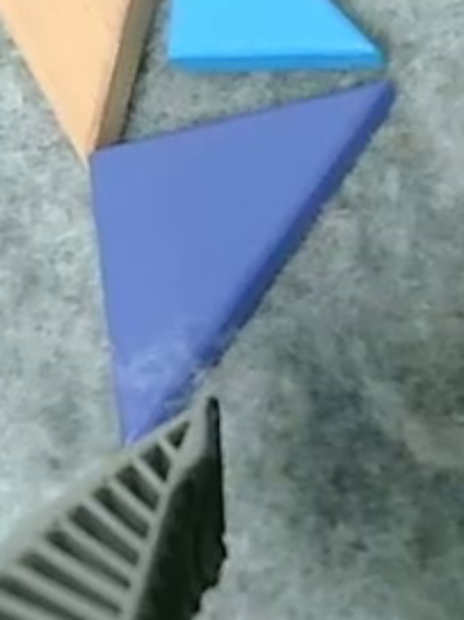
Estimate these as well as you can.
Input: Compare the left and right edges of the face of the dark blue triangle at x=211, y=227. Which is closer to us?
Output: Right
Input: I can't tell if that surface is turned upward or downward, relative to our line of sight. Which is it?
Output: Up
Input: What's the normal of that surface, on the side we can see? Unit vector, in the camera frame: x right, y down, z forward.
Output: x=-0.31, y=-0.19, z=-0.93
